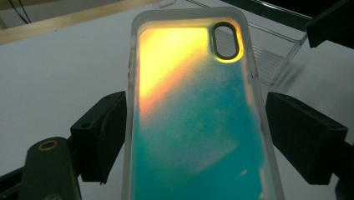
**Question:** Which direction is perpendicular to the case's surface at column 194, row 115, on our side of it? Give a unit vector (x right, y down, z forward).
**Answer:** [-0.03, -0.31, -0.95]

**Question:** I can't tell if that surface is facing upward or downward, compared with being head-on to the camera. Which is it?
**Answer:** up

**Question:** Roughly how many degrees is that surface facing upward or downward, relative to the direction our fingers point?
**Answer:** 36 deg up

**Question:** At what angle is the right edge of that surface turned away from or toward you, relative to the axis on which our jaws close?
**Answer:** 2 deg toward

